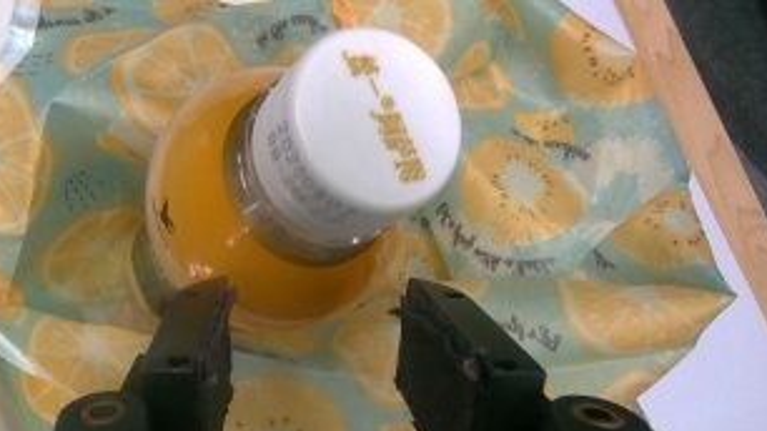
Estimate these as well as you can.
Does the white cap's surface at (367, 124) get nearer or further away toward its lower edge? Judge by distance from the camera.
Nearer.

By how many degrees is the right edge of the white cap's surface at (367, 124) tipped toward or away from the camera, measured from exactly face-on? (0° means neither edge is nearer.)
23 degrees away from the camera.

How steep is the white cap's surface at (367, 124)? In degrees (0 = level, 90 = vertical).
4 degrees.

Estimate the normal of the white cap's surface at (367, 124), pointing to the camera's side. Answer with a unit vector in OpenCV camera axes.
x=0.41, y=-0.21, z=-0.89

